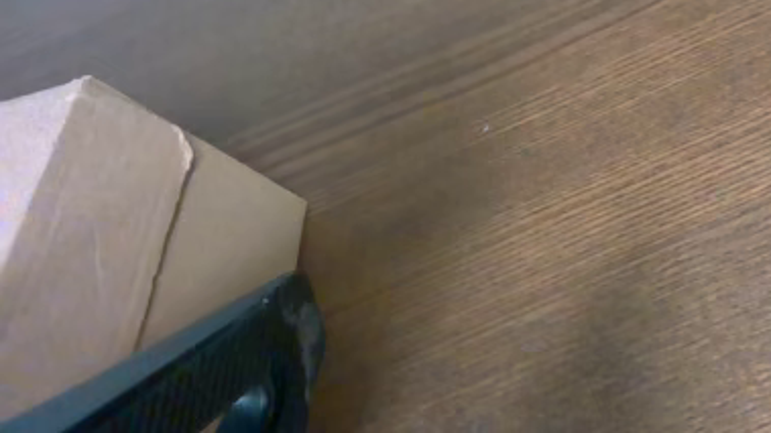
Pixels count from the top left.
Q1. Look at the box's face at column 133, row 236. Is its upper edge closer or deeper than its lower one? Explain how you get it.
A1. Normal (right, down, forward): (0.87, -0.20, -0.46)
Result: Deeper

